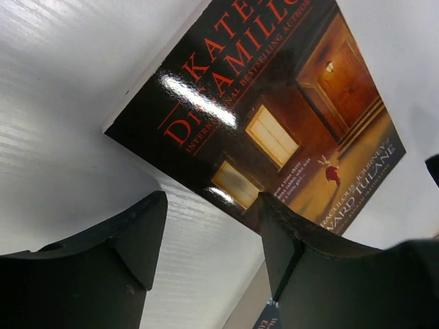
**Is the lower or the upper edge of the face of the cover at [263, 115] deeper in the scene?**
lower

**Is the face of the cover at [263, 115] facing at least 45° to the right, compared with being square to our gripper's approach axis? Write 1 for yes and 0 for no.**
0

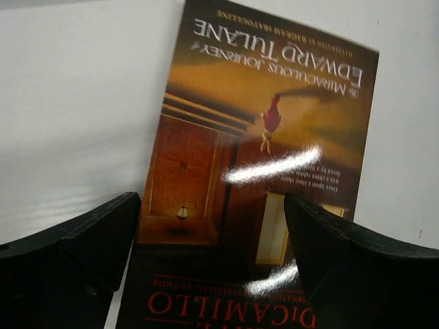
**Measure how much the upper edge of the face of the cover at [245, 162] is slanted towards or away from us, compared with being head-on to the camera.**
away by 3°

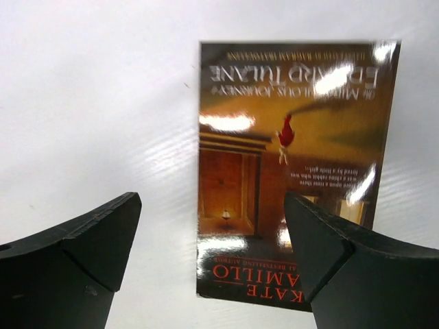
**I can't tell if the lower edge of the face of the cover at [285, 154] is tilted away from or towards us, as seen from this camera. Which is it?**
away

